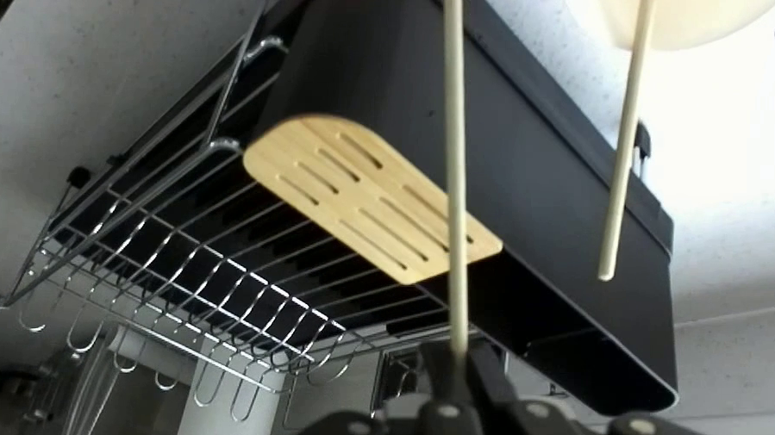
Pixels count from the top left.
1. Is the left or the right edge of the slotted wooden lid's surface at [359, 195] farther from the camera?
left
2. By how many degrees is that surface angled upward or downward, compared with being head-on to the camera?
down by 50 degrees
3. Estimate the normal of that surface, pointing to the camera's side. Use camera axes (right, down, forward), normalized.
(-0.16, 0.77, -0.61)
